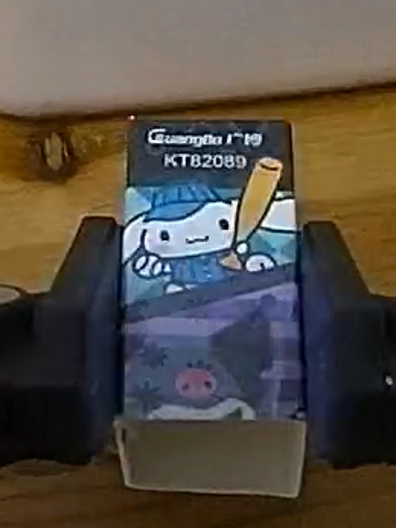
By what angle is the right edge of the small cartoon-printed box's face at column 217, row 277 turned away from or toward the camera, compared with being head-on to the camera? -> Toward the camera by 3 degrees
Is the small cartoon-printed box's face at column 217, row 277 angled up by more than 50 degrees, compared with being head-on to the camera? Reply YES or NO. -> NO
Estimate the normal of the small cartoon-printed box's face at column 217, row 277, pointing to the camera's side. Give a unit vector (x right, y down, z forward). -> x=-0.05, y=-0.54, z=-0.84
